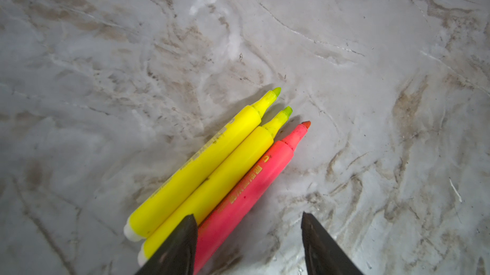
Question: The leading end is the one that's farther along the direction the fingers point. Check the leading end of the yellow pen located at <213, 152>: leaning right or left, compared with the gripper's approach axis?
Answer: right

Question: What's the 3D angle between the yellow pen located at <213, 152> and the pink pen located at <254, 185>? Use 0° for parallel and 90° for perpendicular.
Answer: 1°

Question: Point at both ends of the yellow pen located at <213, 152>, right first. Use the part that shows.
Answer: <279, 87> and <127, 238>

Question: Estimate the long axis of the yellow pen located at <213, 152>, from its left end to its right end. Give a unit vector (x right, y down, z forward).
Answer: [0.71, -0.68, 0.20]

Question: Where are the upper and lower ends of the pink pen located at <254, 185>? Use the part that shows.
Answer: <308, 120> and <187, 265>

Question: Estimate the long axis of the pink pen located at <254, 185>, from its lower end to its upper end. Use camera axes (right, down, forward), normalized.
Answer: [0.69, -0.69, 0.19]

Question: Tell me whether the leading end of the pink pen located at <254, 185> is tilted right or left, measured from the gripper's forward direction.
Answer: right

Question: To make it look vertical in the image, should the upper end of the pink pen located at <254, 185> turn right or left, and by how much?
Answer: turn it 40° left

